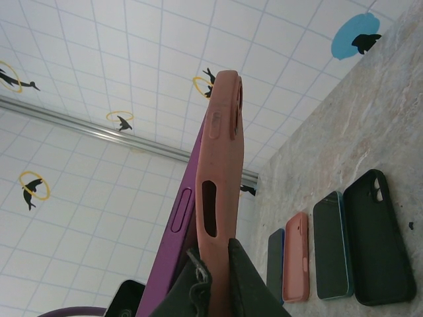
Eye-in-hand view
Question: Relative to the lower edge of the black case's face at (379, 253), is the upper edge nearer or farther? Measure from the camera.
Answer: farther

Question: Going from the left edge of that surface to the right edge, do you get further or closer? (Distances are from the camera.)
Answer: closer

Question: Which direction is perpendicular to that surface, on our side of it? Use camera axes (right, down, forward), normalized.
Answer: x=-0.96, y=-0.28, z=-0.05

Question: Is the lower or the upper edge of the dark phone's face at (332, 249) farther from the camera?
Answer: upper

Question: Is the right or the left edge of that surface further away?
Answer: left

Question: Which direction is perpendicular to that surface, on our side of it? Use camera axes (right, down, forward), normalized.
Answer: x=-0.96, y=-0.27, z=-0.08

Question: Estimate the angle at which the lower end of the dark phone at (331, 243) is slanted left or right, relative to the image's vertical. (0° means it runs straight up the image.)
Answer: right by 4 degrees

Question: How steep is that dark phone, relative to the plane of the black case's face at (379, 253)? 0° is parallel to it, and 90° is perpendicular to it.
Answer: 1 degree

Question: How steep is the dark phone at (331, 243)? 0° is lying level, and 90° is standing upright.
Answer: 2 degrees

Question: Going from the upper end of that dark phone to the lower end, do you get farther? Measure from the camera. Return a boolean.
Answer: false

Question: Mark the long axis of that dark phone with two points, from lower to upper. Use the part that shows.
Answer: (335, 301) and (327, 191)

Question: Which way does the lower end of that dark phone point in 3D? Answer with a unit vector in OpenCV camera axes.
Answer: x=-0.18, y=0.81, z=-0.56

